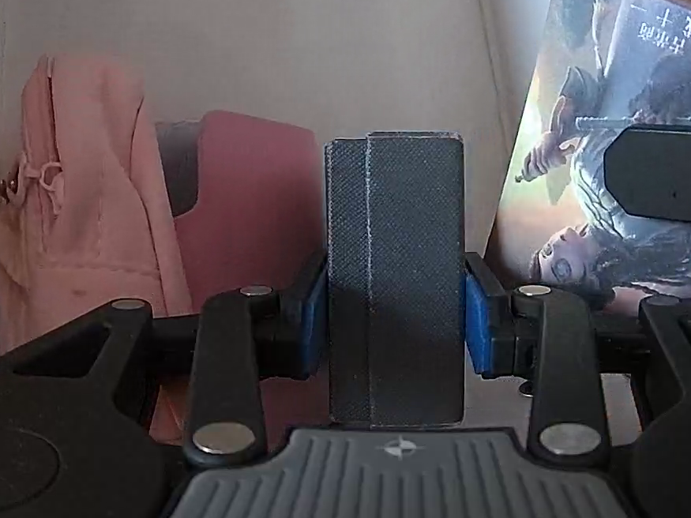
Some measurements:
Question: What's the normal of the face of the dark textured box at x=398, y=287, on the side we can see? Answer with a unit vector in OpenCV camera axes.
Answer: x=-0.05, y=0.02, z=-1.00

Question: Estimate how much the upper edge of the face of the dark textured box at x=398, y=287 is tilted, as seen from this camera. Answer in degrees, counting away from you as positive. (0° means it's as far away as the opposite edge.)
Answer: -4

